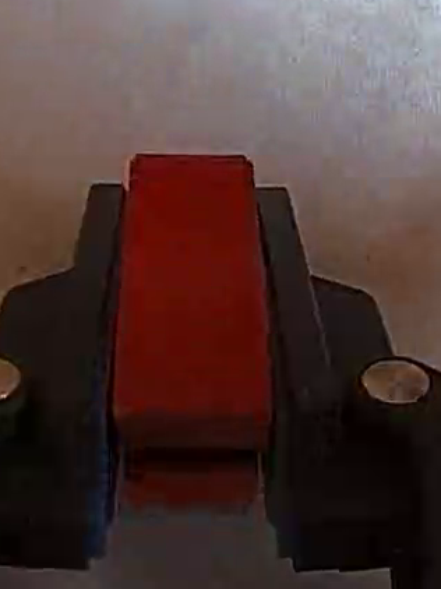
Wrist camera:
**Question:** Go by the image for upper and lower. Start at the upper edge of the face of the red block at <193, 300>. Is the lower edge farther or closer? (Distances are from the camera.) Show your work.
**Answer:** Normal (right, down, forward): x=0.02, y=-0.69, z=-0.72
Result: closer

